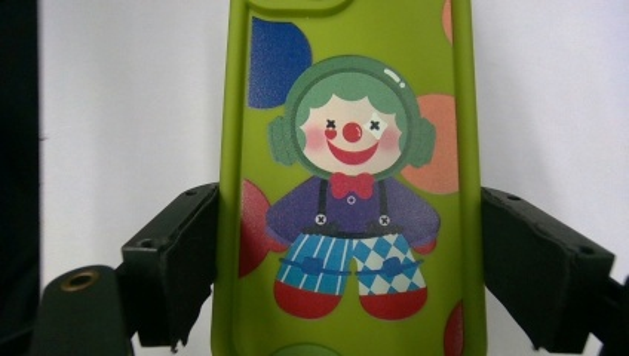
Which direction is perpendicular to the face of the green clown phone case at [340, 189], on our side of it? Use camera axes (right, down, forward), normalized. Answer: [-0.04, -0.13, -0.99]
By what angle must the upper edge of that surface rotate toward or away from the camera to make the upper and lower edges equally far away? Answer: Turn it toward the camera by 5 degrees.
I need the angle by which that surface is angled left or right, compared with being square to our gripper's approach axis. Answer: Left by 3 degrees.
